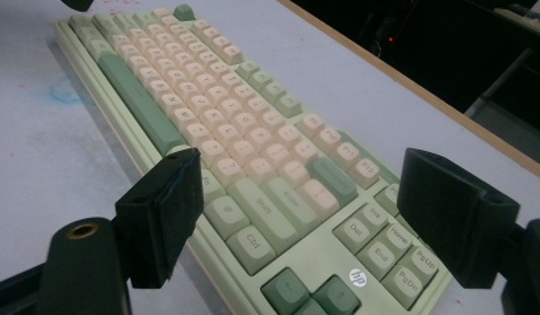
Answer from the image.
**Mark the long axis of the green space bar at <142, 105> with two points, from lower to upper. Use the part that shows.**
<174, 151> and <105, 53>

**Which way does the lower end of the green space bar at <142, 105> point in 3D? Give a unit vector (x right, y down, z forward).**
(0.61, 0.66, -0.45)

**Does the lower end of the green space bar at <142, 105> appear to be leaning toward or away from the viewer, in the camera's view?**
Toward

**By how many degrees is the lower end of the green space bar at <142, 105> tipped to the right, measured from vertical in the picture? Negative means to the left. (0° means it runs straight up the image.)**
35

